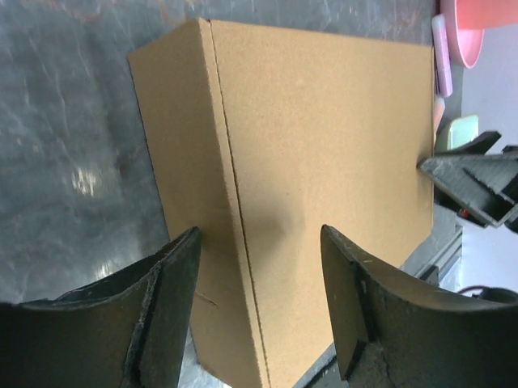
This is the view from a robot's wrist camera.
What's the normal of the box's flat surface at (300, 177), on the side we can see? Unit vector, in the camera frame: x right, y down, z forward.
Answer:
(0.71, 0.09, -0.70)
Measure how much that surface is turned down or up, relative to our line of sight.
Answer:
5 deg down
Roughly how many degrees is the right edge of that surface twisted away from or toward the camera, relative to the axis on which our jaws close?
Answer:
46 deg away
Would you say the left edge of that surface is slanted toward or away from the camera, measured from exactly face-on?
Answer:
toward
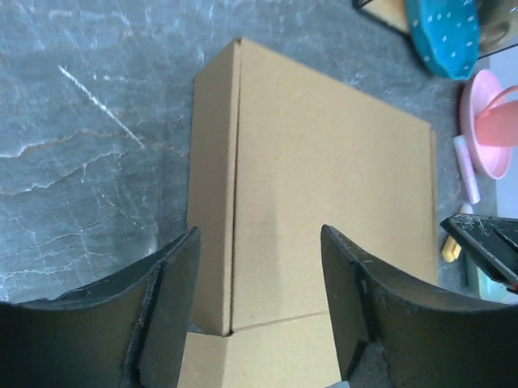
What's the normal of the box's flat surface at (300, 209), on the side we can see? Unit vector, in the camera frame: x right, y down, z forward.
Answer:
(0.59, -0.07, -0.80)
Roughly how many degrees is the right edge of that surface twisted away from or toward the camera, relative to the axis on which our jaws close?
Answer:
37 deg away
